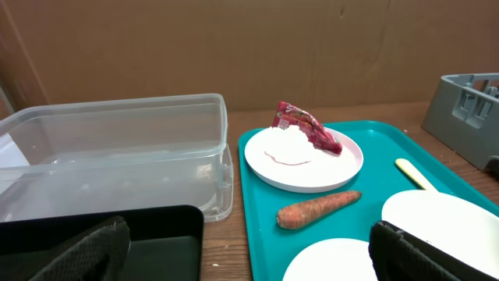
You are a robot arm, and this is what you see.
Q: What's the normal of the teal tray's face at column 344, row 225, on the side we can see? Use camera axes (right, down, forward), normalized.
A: x=-0.04, y=-0.87, z=-0.50
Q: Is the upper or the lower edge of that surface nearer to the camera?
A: Lower.
